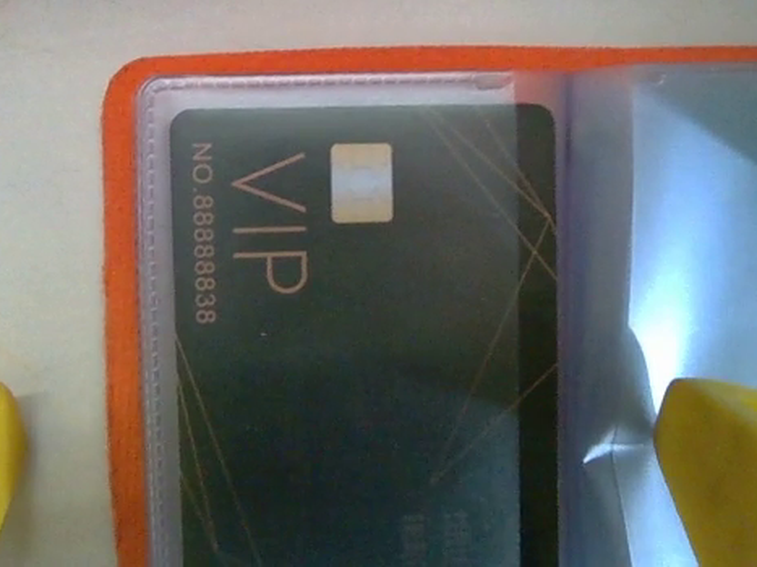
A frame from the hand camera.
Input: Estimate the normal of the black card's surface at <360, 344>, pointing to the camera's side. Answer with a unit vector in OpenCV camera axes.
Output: (0.10, 0.18, -0.98)
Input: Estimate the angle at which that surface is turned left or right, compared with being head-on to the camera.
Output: 4° right
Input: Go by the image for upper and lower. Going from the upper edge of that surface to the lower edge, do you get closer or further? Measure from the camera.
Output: further
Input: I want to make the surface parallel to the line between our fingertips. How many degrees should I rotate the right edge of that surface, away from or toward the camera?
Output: turn it 2° toward the camera
